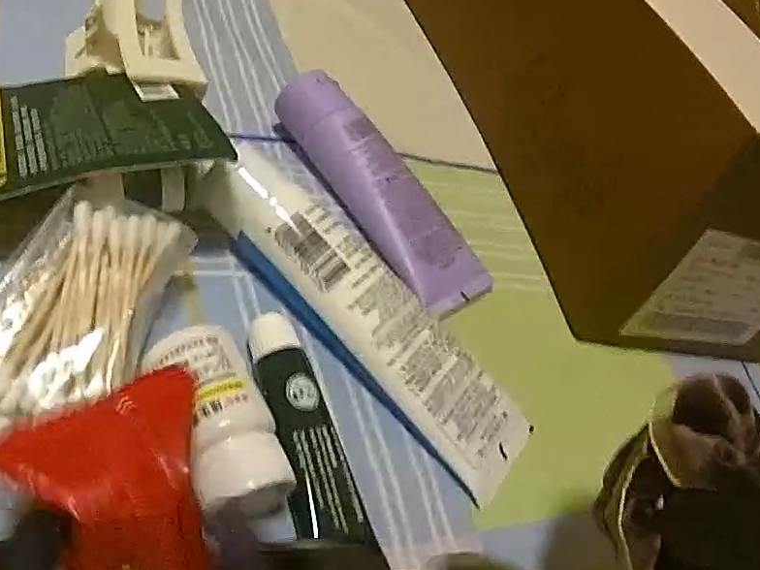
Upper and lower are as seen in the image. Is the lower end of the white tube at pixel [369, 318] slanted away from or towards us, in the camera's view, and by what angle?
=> 2° away from us
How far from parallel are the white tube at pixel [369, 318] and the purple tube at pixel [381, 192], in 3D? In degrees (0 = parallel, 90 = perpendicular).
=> 14°
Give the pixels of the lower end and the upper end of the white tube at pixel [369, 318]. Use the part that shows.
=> [514, 477] and [215, 166]
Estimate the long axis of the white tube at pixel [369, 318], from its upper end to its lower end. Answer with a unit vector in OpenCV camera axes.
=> [0.71, 0.71, 0.00]
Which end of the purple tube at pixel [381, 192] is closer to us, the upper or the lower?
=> the lower end
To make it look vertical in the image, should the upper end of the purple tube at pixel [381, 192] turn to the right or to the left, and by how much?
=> turn it 36° to the right
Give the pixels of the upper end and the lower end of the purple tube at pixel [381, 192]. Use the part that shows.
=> [294, 78] and [462, 310]
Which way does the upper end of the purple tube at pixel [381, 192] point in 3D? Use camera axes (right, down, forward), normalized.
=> [-0.55, -0.82, 0.14]
